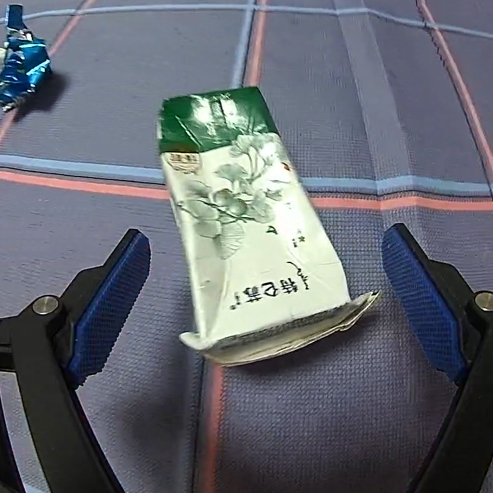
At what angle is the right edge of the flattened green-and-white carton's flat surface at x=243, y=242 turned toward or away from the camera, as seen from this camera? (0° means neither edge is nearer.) 3° away from the camera
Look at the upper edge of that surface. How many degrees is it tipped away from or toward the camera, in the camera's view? 26° away from the camera
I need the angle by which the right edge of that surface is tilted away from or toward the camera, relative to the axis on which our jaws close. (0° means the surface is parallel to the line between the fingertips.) 5° away from the camera
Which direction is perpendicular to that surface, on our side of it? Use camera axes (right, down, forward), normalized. [0.05, -0.43, -0.90]
